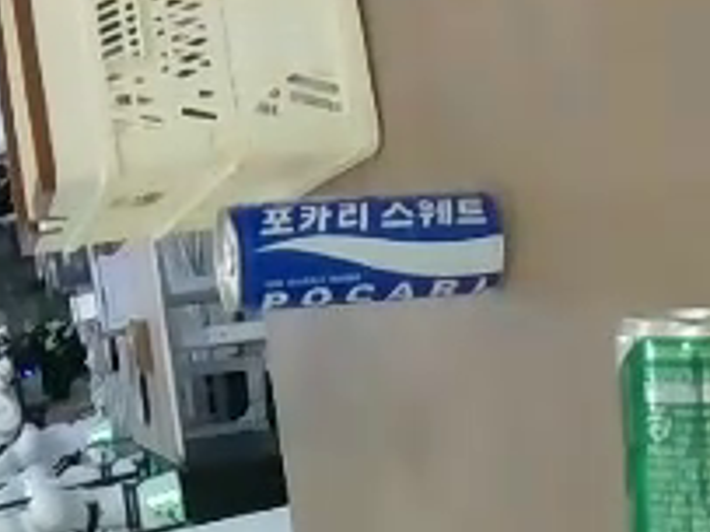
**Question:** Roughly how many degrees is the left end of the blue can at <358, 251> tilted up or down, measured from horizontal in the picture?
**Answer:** 3° down

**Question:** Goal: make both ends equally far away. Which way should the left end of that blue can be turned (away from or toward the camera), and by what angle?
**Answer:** turn it 21° away from the camera

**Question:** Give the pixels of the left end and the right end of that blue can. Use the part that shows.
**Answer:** <217, 261> and <500, 246>

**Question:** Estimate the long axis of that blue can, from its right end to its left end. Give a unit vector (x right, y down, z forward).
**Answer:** [-0.94, 0.06, -0.35]

